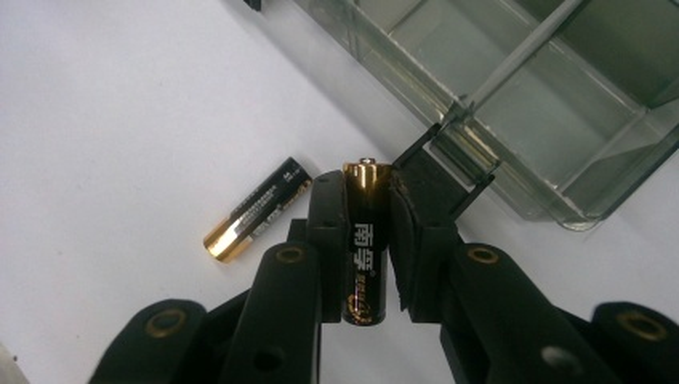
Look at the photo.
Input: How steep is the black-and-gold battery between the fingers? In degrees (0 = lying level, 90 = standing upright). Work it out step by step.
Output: Ends: upper <369, 159>; lower <365, 325>
Axis, lower to upper (right, down, forward): x=0.01, y=-0.99, z=-0.12
Up: x=-0.10, y=-0.09, z=-0.99
Result: 12°
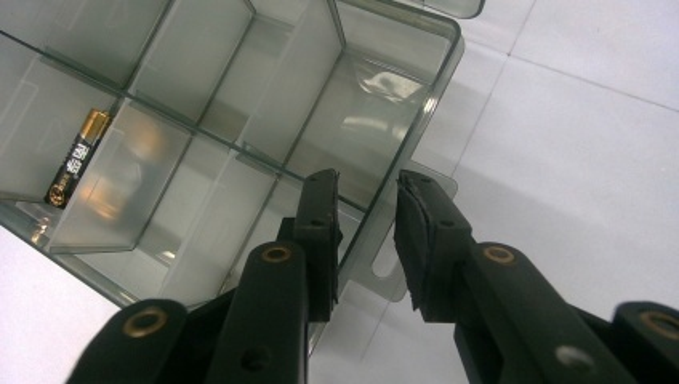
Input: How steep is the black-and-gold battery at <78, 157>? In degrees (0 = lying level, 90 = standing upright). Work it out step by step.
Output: Ends: lower <52, 206>; upper <102, 110>
Axis, upper to lower (right, down, forward): x=-0.42, y=0.91, z=-0.07
Up: x=-0.18, y=-0.12, z=-0.98
Result: 2°
